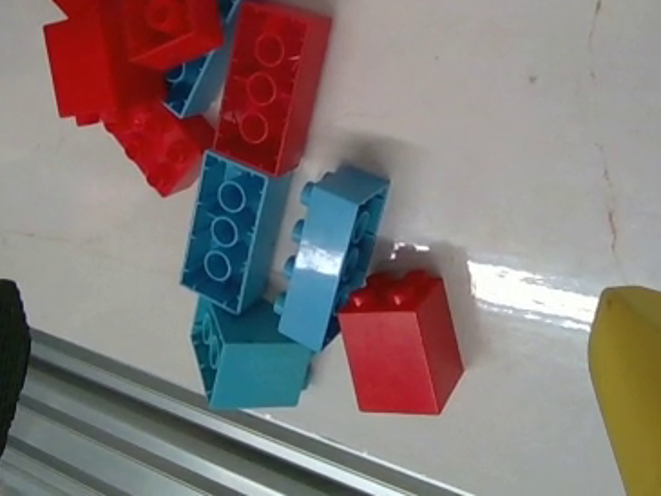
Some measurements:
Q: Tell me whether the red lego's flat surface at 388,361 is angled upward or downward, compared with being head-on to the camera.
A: Downward.
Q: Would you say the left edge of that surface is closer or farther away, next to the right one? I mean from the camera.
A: Farther away.
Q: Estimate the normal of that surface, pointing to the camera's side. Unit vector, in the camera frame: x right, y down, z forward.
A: x=-0.42, y=0.32, z=-0.85
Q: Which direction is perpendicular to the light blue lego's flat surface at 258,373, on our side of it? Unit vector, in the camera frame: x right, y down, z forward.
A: x=0.35, y=0.47, z=-0.81
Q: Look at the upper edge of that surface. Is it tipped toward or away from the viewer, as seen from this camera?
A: Toward the viewer.
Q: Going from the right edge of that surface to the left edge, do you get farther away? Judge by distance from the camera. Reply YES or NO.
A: NO
